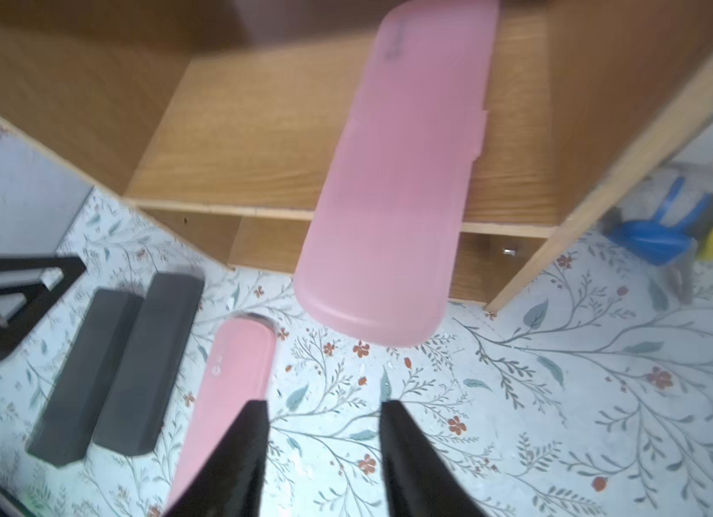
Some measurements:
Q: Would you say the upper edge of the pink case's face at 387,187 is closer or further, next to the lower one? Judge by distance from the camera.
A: further
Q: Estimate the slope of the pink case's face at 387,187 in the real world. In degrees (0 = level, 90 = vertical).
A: 2 deg
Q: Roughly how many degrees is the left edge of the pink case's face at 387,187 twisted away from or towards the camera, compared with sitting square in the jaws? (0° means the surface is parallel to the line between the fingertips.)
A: 16 deg away
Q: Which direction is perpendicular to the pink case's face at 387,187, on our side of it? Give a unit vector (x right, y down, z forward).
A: [-0.16, -0.36, -0.92]
